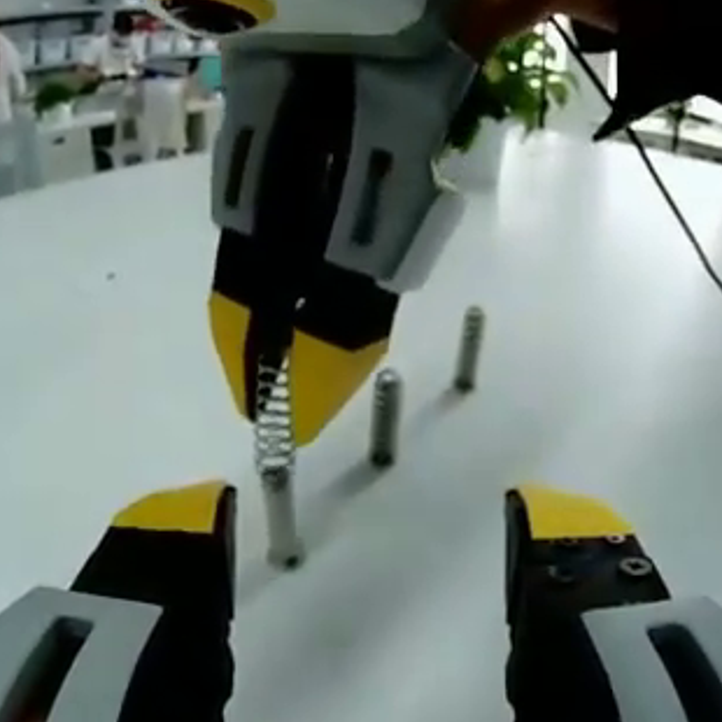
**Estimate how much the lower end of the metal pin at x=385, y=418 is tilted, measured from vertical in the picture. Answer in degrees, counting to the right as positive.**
-5

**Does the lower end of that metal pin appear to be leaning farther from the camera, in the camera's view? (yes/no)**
Yes.

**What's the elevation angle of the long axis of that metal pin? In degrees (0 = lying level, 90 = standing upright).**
87°.

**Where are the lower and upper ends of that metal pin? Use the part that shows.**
x=381, y=467 and x=390, y=369

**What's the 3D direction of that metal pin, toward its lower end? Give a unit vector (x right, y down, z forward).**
x=-0.05, y=0.85, z=0.52

